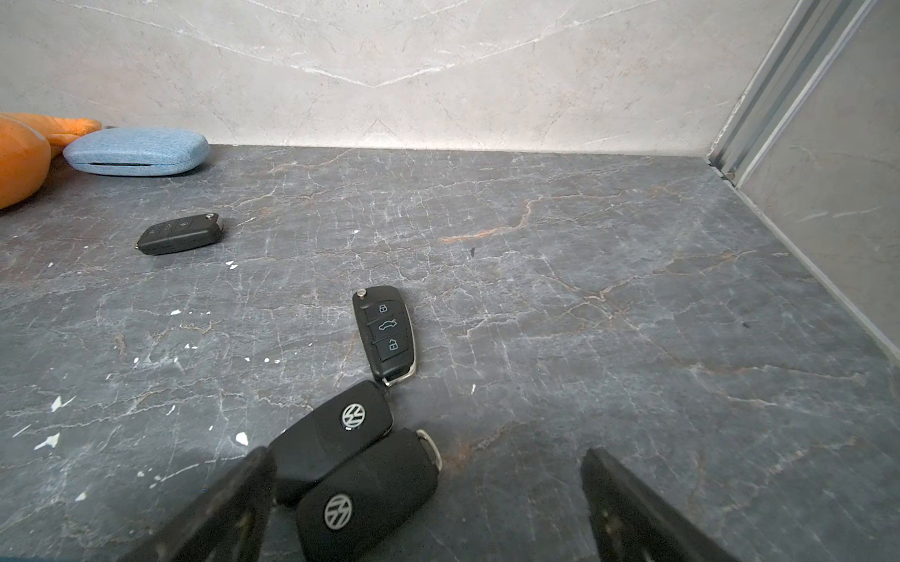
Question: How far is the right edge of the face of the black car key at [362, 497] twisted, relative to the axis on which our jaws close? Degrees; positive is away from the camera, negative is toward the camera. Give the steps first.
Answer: Normal (right, down, forward): x=-0.01, y=-0.66, z=-0.75
Line between the fingertips: x=1.00, y=0.01, z=0.05
Result: -3

